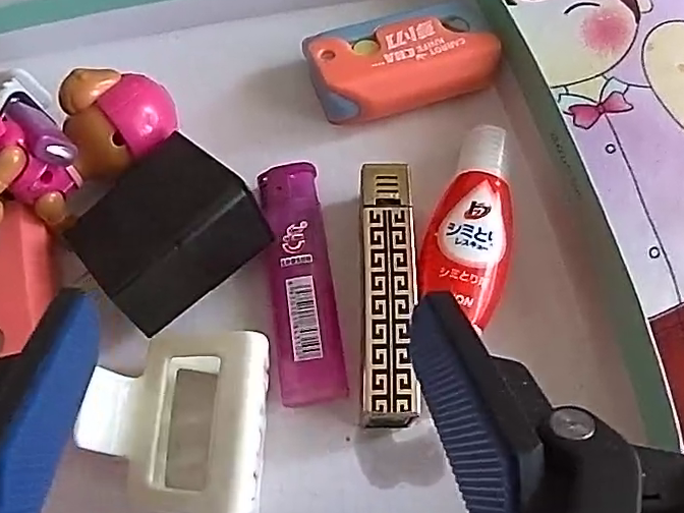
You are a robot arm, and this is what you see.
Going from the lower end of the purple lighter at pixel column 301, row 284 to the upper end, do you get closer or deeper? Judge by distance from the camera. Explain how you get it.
Ends: upper column 288, row 163; lower column 313, row 404
Axis, lower to upper (right, down, forward): x=-0.13, y=-0.91, z=0.39
Result: Deeper
